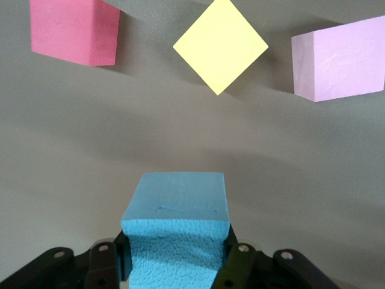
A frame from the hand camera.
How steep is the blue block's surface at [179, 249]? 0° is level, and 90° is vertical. 6°
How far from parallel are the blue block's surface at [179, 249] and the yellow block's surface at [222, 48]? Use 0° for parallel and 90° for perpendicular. 7°
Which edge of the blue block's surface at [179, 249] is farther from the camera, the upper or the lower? lower
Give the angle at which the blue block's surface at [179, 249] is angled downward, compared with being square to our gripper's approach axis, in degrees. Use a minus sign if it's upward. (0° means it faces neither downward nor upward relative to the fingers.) 9
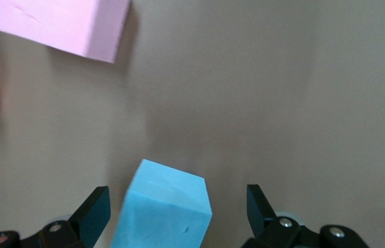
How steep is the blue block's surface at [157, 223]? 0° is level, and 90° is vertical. 3°
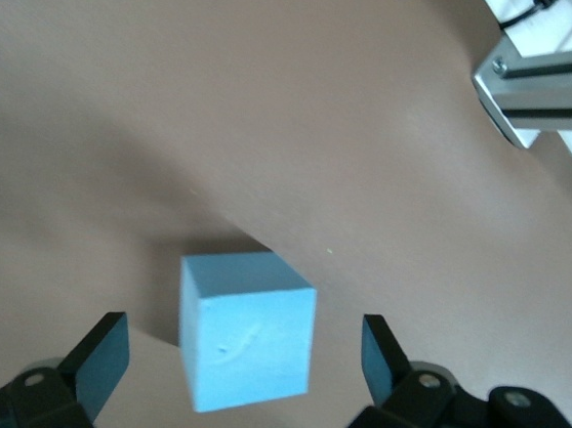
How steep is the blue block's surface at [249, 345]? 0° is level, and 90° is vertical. 1°
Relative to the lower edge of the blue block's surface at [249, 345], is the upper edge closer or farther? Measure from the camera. closer
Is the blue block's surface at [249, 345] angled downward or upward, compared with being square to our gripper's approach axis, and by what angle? 5° down
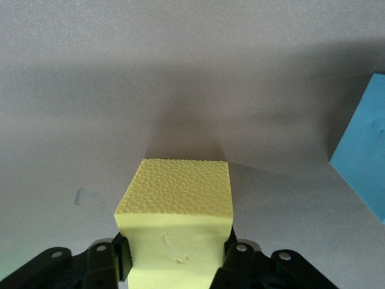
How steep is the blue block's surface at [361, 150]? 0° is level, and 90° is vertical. 88°
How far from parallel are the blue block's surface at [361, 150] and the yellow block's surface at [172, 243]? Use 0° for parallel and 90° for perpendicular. 86°
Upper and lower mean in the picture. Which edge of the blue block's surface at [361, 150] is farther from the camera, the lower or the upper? upper
